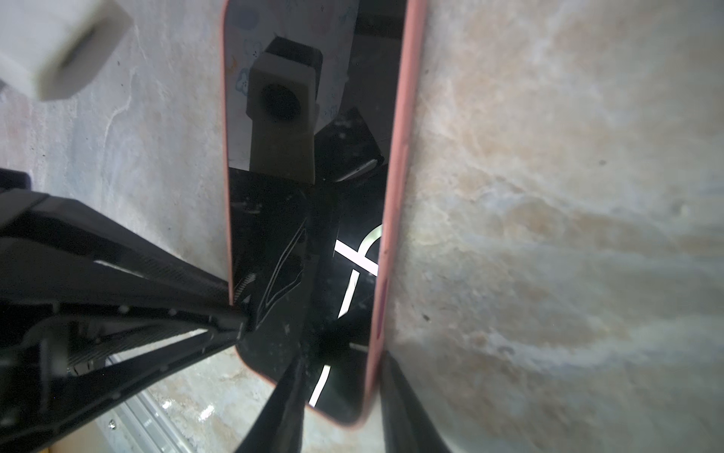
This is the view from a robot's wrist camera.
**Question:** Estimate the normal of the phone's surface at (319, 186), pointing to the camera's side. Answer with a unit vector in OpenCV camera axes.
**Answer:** x=-0.35, y=0.19, z=-0.92

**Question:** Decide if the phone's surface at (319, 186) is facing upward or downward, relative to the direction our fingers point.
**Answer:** Upward

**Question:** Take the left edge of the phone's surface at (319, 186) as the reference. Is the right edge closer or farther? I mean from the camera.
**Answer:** Closer

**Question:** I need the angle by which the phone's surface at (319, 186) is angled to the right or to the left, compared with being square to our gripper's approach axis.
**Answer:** To the left by 26°

